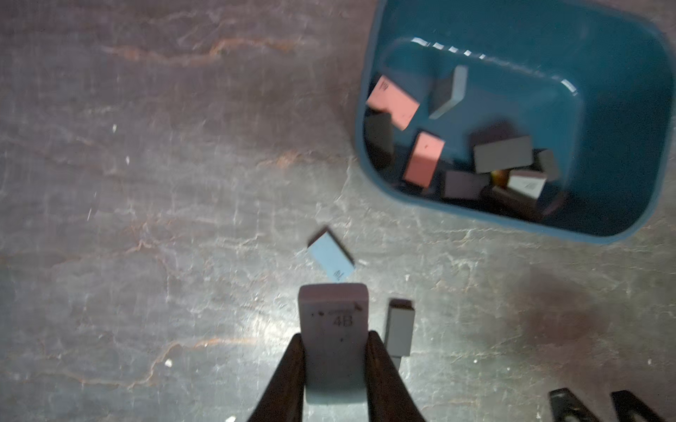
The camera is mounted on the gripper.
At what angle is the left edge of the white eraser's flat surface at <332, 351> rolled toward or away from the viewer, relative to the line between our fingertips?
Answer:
1 deg toward
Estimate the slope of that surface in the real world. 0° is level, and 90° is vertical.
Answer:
11 deg
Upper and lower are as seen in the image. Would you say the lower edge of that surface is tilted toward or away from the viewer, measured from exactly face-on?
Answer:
Away
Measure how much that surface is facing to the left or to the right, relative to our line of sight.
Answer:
0 deg
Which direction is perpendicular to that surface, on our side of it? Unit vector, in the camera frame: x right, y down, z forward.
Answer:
x=0.02, y=0.22, z=-0.98
